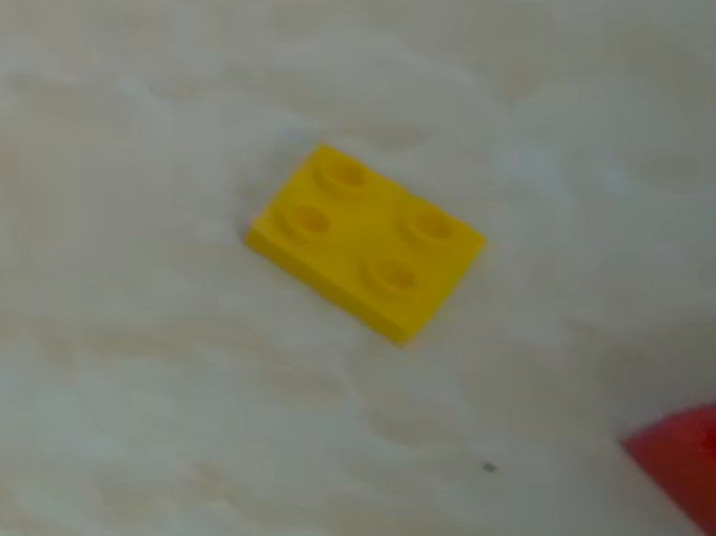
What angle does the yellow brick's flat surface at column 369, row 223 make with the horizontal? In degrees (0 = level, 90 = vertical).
7°

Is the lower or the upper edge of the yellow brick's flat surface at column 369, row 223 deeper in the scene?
Upper

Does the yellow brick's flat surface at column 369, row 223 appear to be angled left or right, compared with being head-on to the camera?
Right

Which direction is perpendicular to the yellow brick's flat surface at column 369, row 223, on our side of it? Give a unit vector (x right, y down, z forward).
[0.18, -0.34, -0.92]

